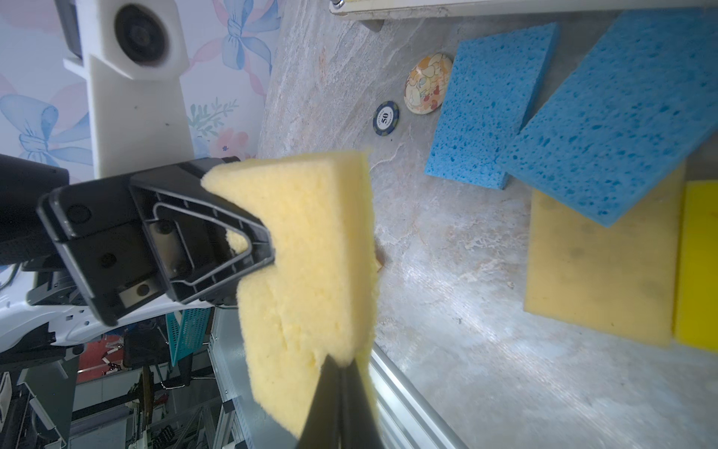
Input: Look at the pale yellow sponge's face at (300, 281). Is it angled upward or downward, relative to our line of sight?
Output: downward
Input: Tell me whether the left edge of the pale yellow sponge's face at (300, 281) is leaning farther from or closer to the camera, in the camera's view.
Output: farther from the camera
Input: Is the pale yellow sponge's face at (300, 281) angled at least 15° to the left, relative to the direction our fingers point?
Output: yes
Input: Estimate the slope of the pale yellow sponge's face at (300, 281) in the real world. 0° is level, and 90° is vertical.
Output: 17°
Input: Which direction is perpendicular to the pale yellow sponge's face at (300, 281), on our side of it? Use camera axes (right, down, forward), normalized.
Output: x=-0.50, y=0.17, z=-0.85
